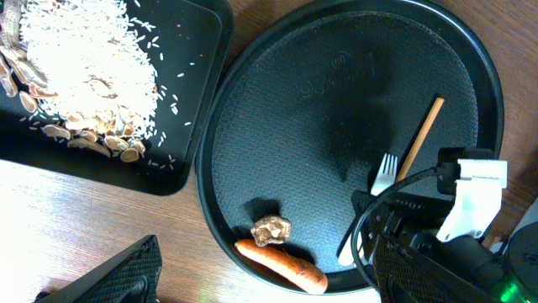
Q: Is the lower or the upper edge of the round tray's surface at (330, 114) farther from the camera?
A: the lower edge
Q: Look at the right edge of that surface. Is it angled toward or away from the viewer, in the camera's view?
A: away from the viewer
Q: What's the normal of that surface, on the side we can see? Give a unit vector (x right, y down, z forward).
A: x=0.15, y=0.32, z=-0.93
